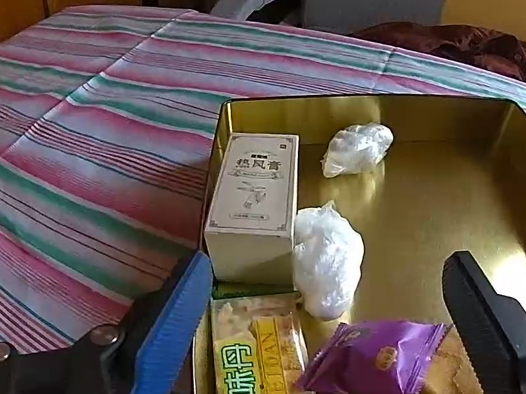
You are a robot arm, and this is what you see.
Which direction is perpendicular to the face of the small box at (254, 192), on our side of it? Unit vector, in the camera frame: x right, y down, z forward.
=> [-0.03, -0.70, -0.71]
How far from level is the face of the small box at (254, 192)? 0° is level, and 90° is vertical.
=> 1 degree
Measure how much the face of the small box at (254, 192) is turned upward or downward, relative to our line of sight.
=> 45 degrees up
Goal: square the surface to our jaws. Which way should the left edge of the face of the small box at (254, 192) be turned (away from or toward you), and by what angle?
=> Turn it 4 degrees away from me
